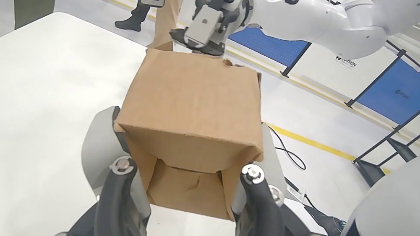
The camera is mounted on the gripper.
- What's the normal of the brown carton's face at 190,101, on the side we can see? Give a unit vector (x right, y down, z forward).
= (0.12, -0.58, -0.81)
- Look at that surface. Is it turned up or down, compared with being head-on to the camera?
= up
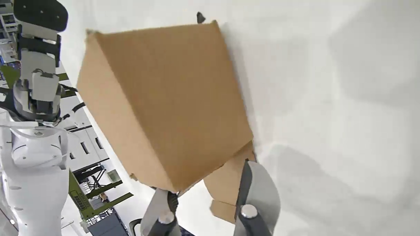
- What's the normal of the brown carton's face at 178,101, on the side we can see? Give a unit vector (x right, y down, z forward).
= (0.58, -0.17, -0.80)
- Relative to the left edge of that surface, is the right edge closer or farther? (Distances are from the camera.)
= farther
